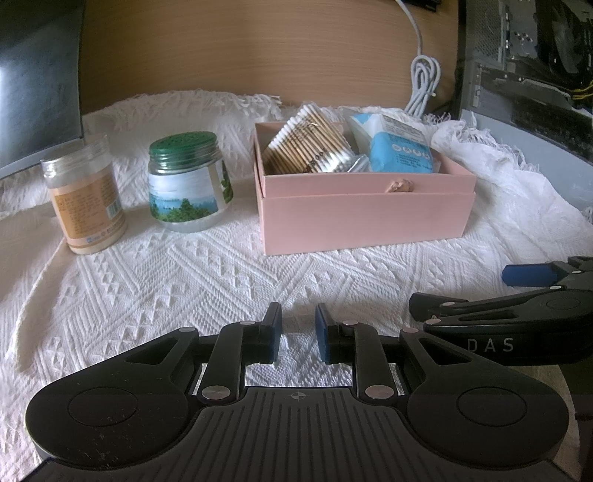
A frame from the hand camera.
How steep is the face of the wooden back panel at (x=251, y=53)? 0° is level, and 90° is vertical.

87 degrees

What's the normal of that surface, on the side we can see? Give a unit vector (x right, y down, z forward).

x=0.15, y=0.57, z=-0.81

